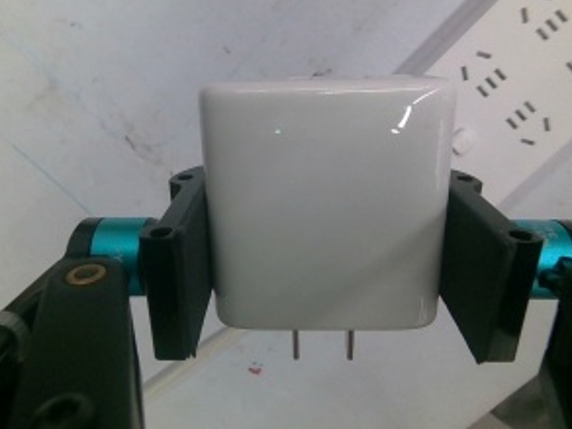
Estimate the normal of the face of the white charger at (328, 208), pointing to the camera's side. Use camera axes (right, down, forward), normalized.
(-0.03, 0.33, -0.94)
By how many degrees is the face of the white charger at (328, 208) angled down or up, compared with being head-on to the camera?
Down by 18°.
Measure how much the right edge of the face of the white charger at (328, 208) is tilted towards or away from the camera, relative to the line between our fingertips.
Towards by 2°.
